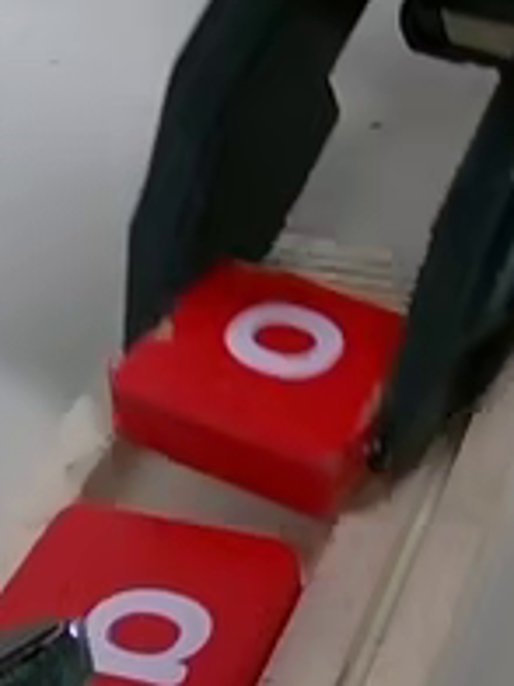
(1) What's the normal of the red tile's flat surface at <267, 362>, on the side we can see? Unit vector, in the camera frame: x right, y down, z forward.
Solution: (-0.04, -0.74, -0.67)
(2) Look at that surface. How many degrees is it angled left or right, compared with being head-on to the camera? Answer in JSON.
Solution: {"direction": "left", "degrees": 3}
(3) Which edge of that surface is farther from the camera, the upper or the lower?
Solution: Upper.
